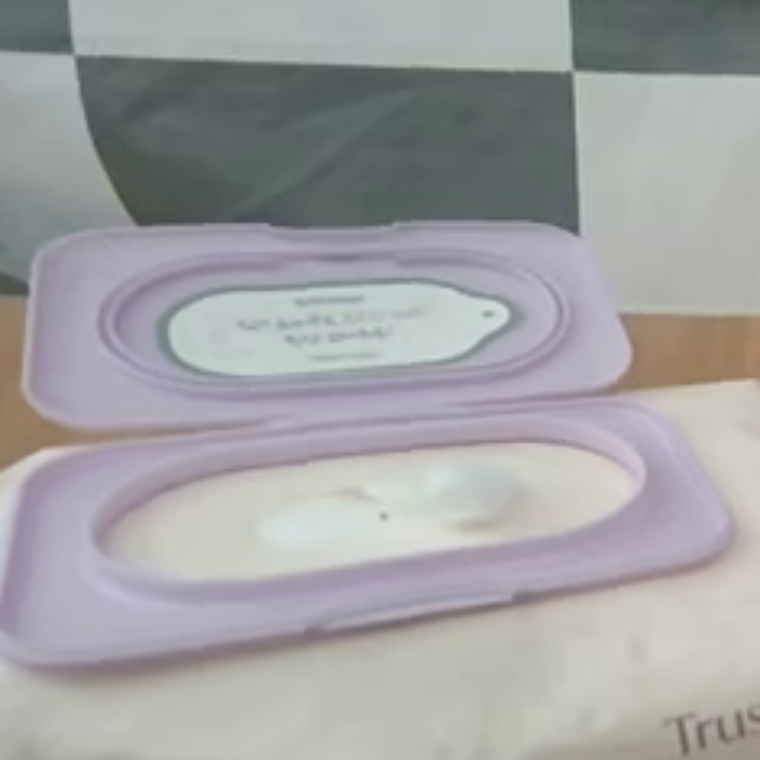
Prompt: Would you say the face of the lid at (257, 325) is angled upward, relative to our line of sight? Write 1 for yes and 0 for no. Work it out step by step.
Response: Normal (right, down, forward): [-0.01, -0.76, -0.66]
Result: 1

